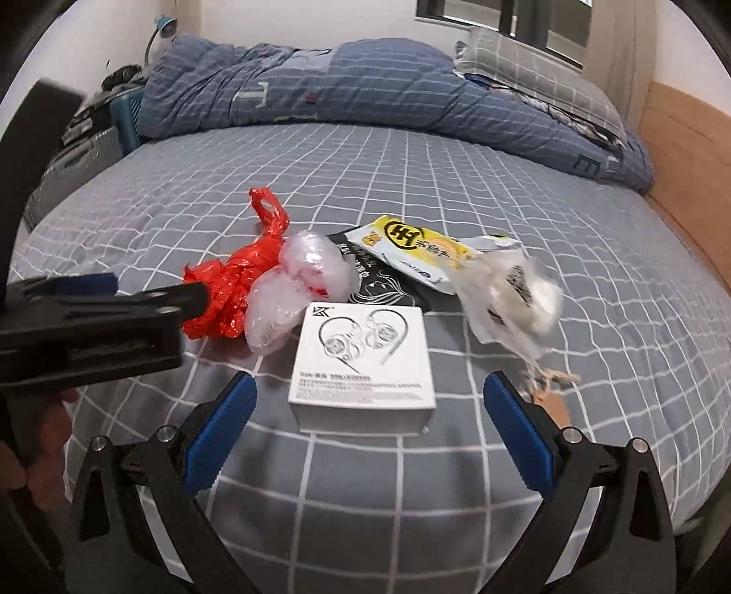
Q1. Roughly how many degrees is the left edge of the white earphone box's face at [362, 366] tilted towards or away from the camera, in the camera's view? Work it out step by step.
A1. Normal (right, down, forward): (0.03, -0.75, -0.66)
Result: towards by 2 degrees

